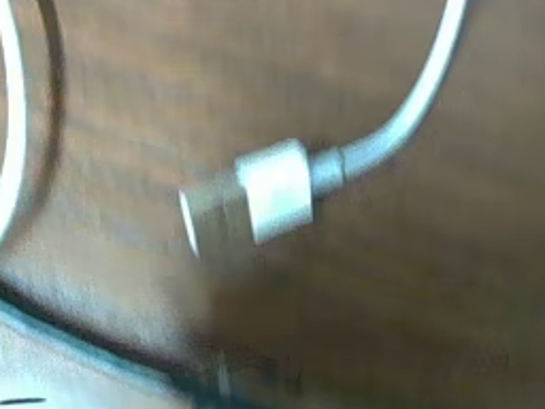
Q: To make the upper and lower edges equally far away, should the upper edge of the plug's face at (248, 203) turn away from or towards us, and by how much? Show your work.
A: Normal (right, down, forward): [-0.01, -0.11, -0.99]
Result: turn it towards us by 7°
